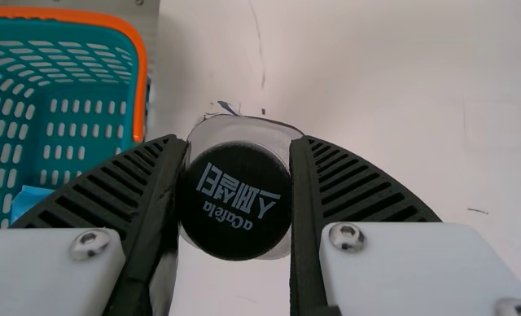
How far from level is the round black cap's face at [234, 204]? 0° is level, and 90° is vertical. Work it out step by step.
Normal (right, down, forward): x=-0.02, y=0.04, z=-1.00
Up: x=0.02, y=-0.02, z=-1.00
Result: 4 degrees

